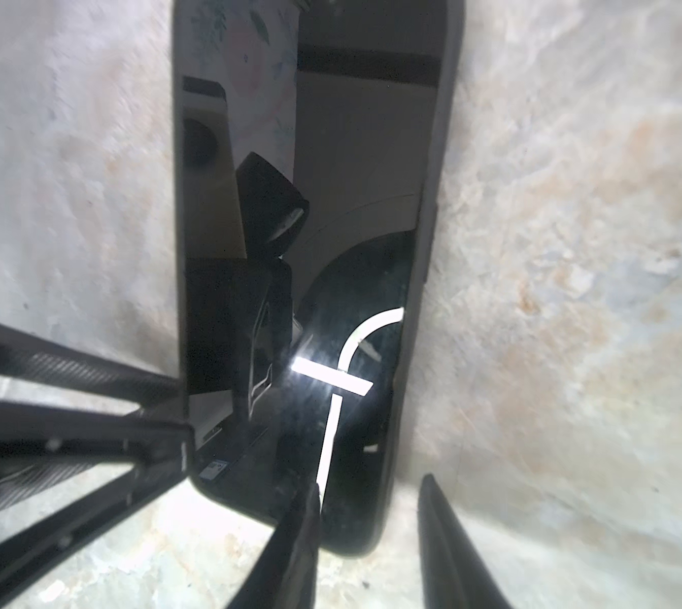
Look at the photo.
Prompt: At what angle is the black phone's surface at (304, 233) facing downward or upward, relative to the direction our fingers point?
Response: 16 deg up.

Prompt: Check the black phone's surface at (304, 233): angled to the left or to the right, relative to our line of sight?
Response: Left.

